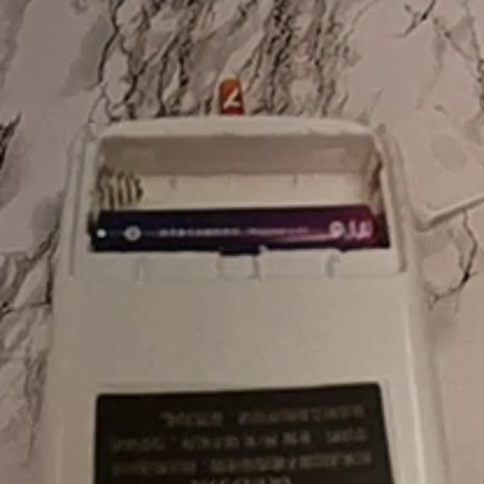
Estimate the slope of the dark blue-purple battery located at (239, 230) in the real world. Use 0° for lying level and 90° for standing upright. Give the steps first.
Ends: right (387, 227); left (91, 231)
Axis, left to right (right, down, forward): x=1.00, y=-0.02, z=0.08
Up: x=-0.28, y=-0.47, z=-0.84
Result: 20°

